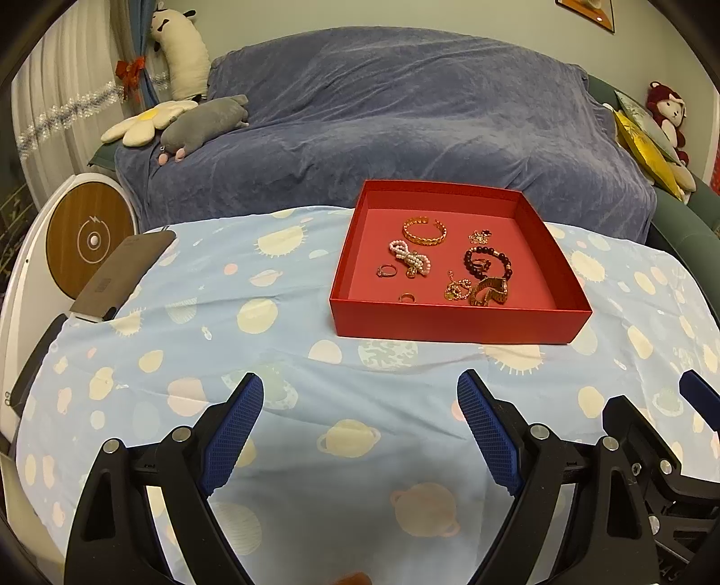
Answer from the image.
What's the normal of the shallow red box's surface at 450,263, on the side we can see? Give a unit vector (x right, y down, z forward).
(-0.07, -0.69, -0.72)
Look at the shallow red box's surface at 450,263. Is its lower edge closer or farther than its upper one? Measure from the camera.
closer
